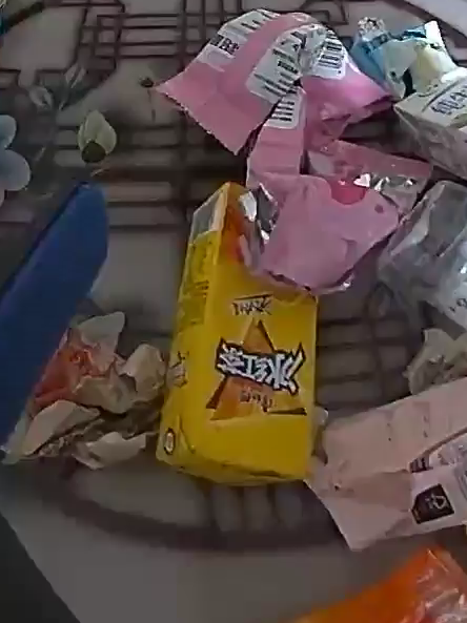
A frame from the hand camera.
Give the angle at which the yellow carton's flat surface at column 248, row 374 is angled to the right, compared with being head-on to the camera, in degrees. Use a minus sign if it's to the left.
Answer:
31
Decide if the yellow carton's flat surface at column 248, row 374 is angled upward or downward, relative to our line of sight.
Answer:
Up
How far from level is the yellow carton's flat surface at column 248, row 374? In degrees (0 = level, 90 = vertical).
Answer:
31°
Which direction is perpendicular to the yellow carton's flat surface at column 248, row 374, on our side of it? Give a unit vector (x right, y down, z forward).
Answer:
(0.48, -0.28, -0.83)
